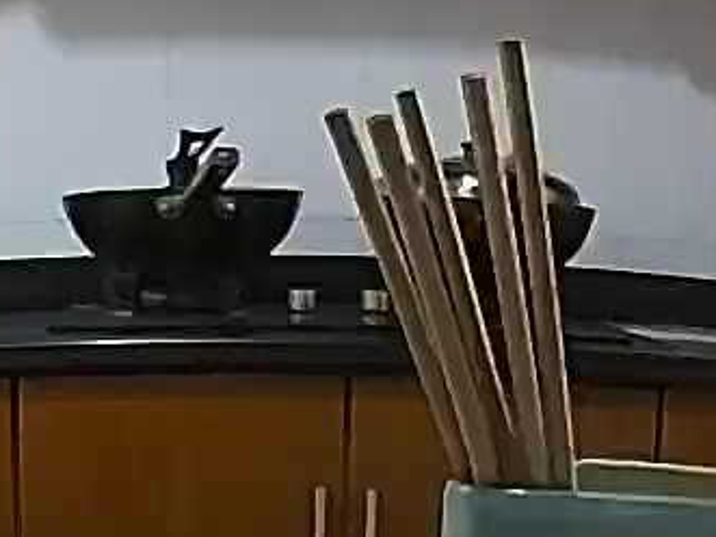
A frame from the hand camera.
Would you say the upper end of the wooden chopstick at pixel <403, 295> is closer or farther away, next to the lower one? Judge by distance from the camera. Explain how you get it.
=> Ends: upper <334, 110>; lower <469, 483>
Axis, lower to upper (right, down, forward): (-0.33, -0.91, -0.25)
Result: Closer.
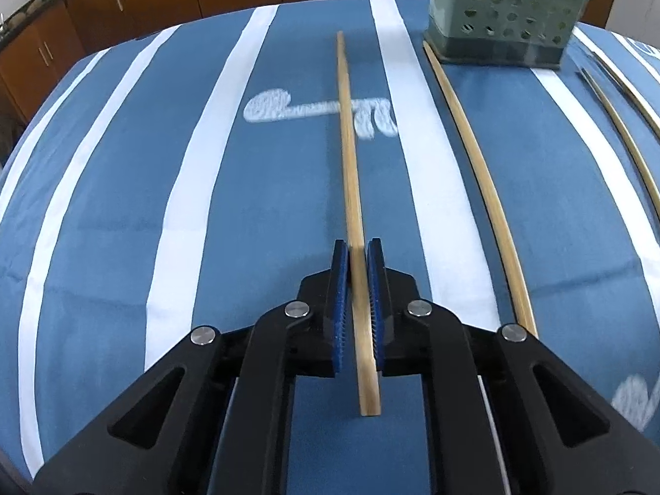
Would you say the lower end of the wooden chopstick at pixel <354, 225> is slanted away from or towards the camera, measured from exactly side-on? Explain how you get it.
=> Ends: lower <370, 416>; upper <339, 31>
Axis, upper to lower (right, down, forward): (0.03, 0.90, -0.43)
Result: Towards.
